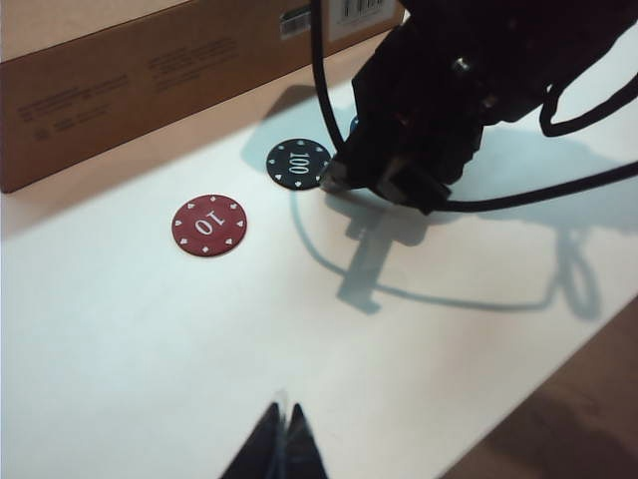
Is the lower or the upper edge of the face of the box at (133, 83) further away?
The lower edge
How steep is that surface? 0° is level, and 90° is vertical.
88 deg
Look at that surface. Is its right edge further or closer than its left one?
Further
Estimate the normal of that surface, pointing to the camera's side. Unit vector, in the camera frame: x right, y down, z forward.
x=0.59, y=0.66, z=-0.46
